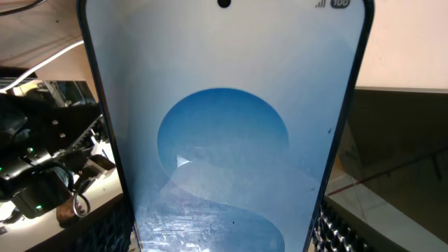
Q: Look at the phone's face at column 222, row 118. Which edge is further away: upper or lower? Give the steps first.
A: Normal (right, down, forward): x=0.03, y=0.39, z=-0.92
Result: lower
